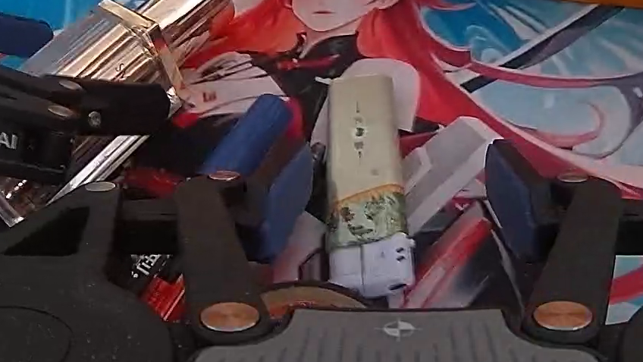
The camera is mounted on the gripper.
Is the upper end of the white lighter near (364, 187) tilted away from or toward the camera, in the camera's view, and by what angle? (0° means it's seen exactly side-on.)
Away from the camera by 37 degrees.
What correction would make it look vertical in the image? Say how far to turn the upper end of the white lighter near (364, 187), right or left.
Turn it right by 2 degrees.
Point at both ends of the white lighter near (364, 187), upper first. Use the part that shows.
(360, 76) and (369, 297)
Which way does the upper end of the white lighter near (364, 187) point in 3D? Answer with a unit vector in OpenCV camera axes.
x=0.02, y=-0.81, z=0.58
